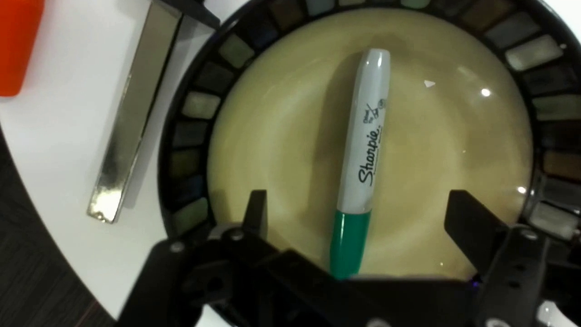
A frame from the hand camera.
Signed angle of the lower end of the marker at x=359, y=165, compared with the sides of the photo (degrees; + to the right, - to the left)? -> -9
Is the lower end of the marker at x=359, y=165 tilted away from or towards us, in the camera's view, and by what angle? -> 13 degrees away from us
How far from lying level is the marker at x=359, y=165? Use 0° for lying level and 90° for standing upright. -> 3 degrees
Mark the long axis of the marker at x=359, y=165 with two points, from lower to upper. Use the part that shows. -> x=342, y=279 and x=378, y=48
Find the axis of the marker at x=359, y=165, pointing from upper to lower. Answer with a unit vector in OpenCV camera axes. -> (-0.10, 0.97, 0.22)
